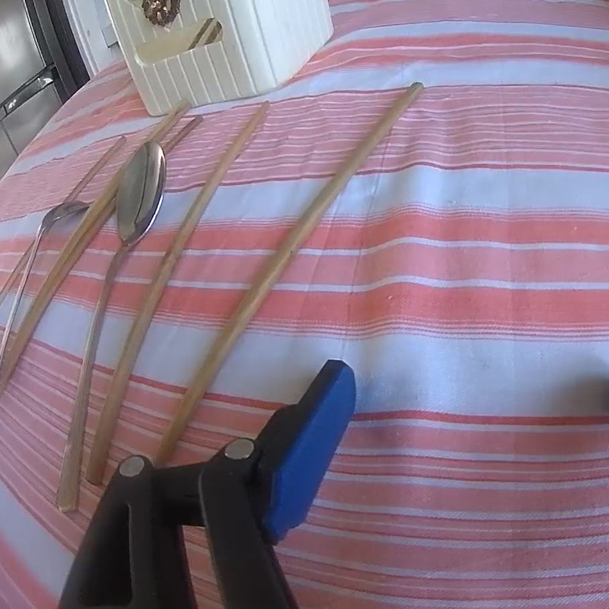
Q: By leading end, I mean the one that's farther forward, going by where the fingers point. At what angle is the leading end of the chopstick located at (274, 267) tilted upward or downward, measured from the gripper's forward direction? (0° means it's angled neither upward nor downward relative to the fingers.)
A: 37° upward.
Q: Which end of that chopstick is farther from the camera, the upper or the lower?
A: The upper end.
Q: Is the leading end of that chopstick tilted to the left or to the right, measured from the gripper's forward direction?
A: To the right.
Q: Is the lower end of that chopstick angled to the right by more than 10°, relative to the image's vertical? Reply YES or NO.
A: NO
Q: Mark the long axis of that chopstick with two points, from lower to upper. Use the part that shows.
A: (158, 466) and (422, 85)
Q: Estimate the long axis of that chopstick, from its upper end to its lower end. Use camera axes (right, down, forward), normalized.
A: [-0.52, 0.80, -0.31]
